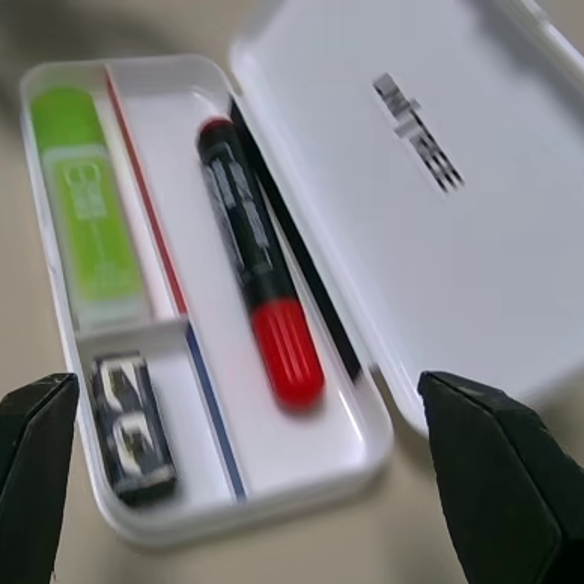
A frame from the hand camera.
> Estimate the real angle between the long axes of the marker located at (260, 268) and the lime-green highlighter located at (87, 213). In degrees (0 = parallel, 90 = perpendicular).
3°
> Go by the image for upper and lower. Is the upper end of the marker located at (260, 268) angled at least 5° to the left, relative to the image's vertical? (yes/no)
yes
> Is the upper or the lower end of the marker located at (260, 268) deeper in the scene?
upper
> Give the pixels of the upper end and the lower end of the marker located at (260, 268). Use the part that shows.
(210, 120) and (307, 409)
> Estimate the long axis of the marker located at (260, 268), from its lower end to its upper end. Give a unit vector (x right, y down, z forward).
(-0.29, -0.80, 0.53)
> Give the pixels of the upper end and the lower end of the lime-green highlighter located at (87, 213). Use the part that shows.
(56, 87) and (115, 327)
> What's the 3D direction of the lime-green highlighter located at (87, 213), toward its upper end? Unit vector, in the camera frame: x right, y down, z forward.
(-0.34, -0.79, 0.51)
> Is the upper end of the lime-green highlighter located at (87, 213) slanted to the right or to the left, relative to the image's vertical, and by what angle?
left by 14°
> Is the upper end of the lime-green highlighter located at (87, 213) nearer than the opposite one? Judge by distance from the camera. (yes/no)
no
